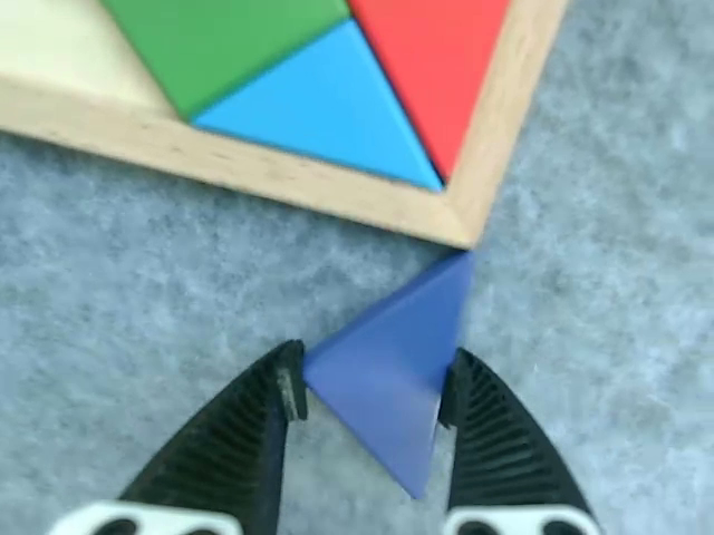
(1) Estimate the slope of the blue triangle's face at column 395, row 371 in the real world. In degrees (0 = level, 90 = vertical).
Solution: 3 degrees
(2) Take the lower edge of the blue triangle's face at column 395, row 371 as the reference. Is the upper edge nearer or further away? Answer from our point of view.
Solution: nearer
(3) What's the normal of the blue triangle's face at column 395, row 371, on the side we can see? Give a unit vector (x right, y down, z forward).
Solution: [0.00, 0.37, -0.93]
